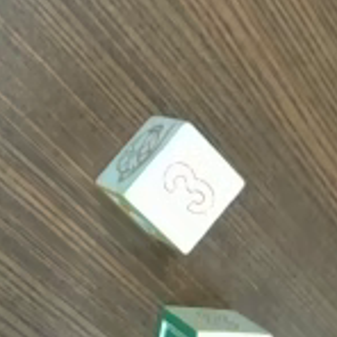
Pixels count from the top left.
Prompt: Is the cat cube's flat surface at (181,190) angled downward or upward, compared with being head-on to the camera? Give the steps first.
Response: Normal (right, down, forward): (0.39, 0.14, -0.91)
Result: downward

